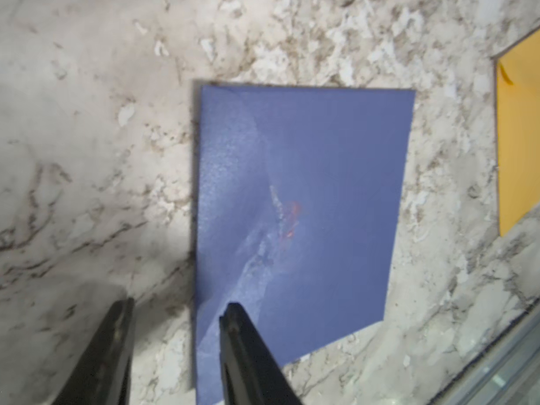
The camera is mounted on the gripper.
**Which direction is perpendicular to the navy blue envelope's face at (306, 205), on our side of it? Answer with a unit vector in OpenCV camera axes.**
x=0.63, y=0.30, z=-0.71

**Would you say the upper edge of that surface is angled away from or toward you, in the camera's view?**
Toward me.

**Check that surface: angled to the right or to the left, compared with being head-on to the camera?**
To the right.

